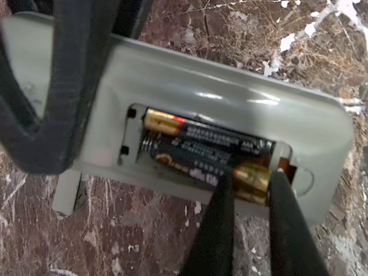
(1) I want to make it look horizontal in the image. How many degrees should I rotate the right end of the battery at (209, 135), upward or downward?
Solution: Turn it 16 degrees up
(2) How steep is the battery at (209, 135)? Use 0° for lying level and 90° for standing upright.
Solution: 23 degrees
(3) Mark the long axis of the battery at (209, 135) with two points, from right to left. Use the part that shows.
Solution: (273, 152) and (144, 116)
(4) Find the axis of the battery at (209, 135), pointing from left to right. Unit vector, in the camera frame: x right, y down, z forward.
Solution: x=0.96, y=0.27, z=-0.08
